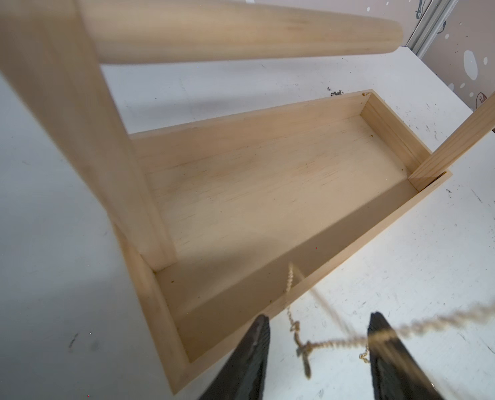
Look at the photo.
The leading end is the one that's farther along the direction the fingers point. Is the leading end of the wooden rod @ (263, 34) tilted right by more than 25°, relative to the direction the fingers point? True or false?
True.

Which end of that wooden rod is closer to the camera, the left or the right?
Left.

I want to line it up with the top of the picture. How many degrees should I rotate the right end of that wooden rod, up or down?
Turn it down by 1°.

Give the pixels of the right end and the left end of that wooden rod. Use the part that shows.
(403, 33) and (89, 37)

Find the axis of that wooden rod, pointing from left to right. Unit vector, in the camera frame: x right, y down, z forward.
(0.87, -0.39, 0.30)

